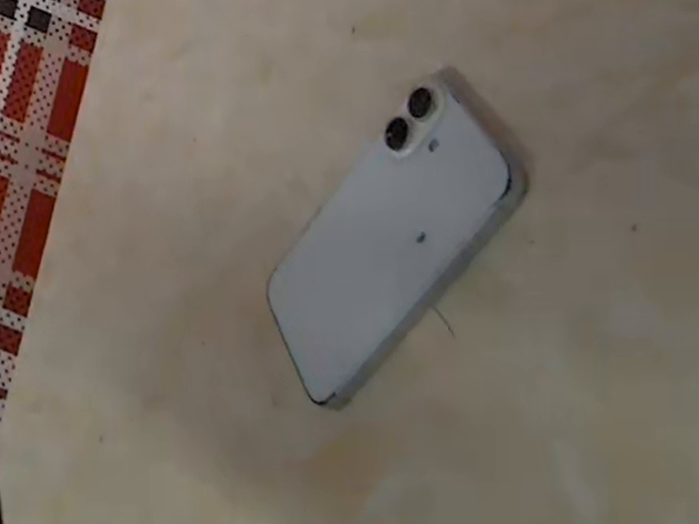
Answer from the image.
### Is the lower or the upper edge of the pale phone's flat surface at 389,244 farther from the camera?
The upper edge

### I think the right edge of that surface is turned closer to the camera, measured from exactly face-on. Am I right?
Yes

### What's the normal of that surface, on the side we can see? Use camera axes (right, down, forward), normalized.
x=-0.76, y=-0.23, z=-0.60

